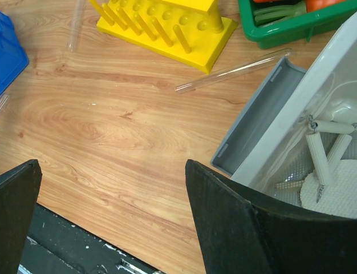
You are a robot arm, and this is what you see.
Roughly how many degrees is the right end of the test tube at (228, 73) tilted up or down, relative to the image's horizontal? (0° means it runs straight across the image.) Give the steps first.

Ends: right (292, 52); left (175, 90)
Result: Up by 18°.

